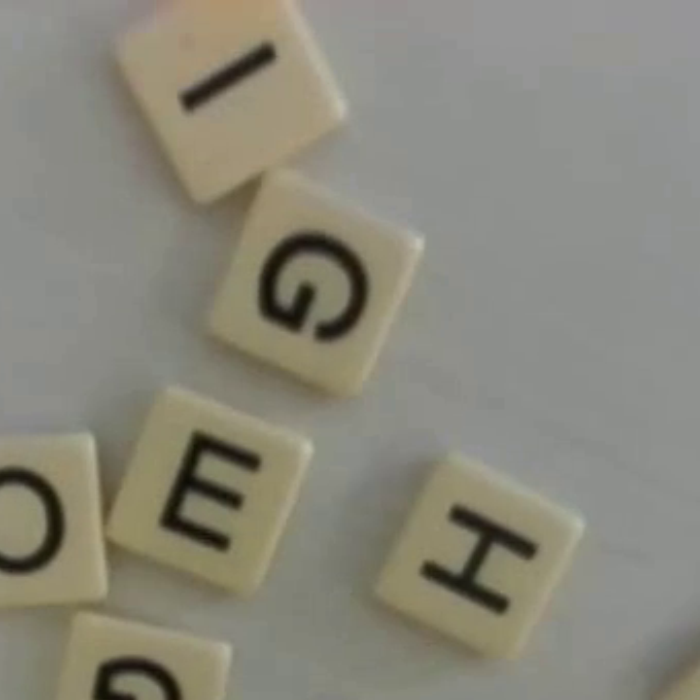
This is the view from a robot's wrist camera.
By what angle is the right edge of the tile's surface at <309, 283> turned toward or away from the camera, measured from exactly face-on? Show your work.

Normal (right, down, forward): (0.10, 0.01, -0.99)
Result: 4 deg away

